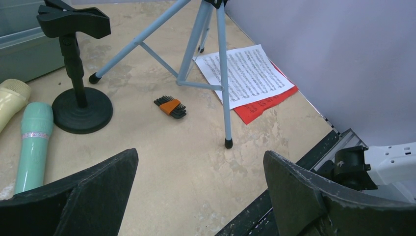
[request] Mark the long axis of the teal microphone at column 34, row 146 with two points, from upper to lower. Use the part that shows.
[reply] column 40, row 102 and column 28, row 192
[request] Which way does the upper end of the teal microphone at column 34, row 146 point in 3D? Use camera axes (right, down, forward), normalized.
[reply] x=-0.21, y=-0.89, z=0.40
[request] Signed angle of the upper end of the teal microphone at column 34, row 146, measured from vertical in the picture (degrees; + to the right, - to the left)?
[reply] 7
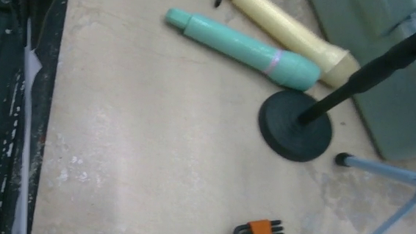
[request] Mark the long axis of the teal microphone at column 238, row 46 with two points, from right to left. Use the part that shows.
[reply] column 315, row 82 and column 167, row 12
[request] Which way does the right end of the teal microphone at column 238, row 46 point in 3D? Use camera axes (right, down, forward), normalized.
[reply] x=0.88, y=0.46, z=0.09
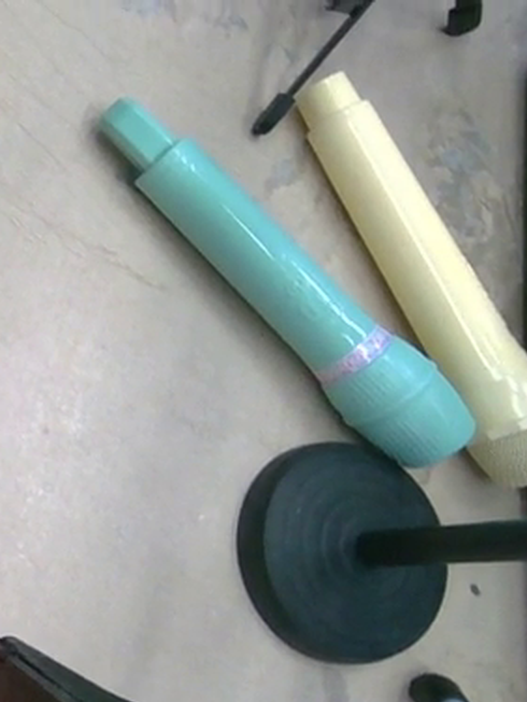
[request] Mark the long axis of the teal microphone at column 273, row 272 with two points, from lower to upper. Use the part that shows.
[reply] column 450, row 455 and column 110, row 107
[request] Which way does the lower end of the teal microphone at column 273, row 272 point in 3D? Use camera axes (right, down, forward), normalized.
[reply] x=0.64, y=0.74, z=0.19
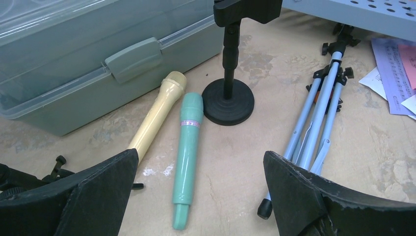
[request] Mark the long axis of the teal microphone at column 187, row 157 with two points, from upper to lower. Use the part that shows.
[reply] column 194, row 92 and column 178, row 229
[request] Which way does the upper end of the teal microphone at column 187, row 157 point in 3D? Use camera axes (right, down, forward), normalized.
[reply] x=0.07, y=-0.90, z=0.43
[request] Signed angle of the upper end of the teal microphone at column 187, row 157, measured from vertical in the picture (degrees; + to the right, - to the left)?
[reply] 7
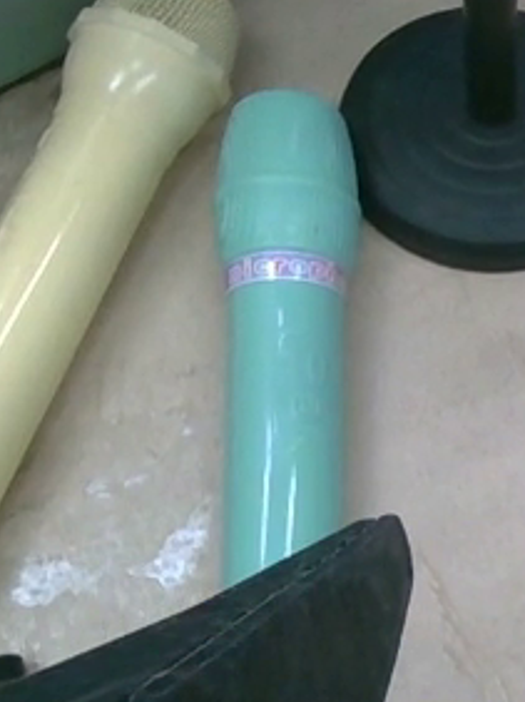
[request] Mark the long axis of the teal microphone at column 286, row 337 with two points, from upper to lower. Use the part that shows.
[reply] column 291, row 90 and column 282, row 583
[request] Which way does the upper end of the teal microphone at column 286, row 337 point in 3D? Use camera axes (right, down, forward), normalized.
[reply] x=0.02, y=-0.94, z=0.33
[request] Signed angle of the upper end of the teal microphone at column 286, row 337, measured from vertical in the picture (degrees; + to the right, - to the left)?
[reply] 1
